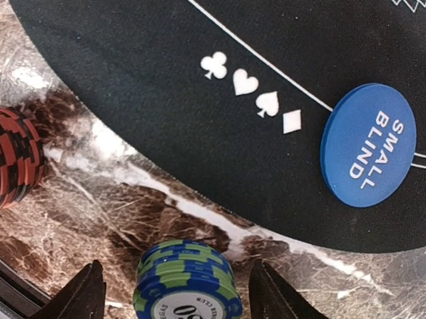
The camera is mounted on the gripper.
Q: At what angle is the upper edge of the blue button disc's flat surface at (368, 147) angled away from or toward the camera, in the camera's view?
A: 17 degrees toward the camera
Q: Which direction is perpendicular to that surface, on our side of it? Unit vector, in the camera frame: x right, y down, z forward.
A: (0.05, 0.28, -0.96)
